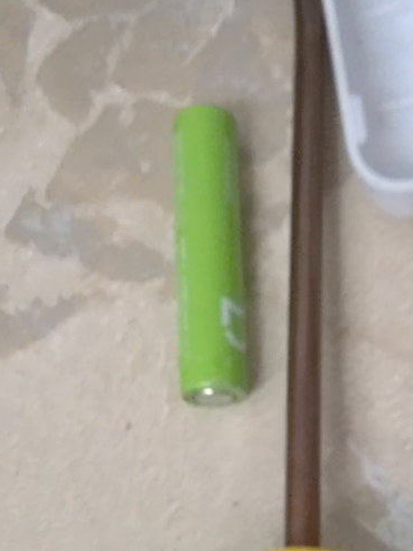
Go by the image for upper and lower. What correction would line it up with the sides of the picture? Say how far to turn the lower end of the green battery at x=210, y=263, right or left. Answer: turn it 2° left
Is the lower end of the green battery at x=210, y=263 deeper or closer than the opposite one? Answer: closer
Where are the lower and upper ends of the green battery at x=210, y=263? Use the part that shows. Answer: x=215, y=405 and x=205, y=105
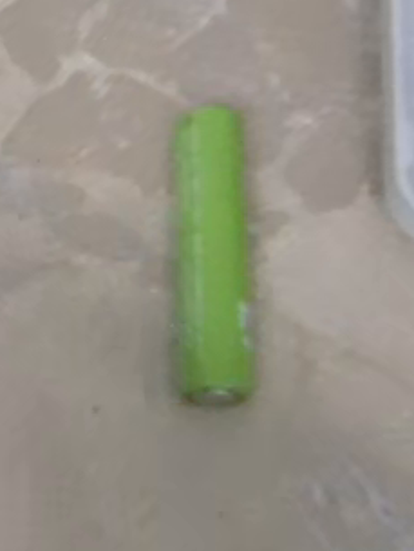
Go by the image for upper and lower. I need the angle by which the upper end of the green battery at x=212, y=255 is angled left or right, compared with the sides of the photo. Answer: 2° left
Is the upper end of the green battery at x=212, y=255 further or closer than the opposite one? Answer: further
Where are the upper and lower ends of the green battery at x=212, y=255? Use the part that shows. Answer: x=208, y=105 and x=217, y=405
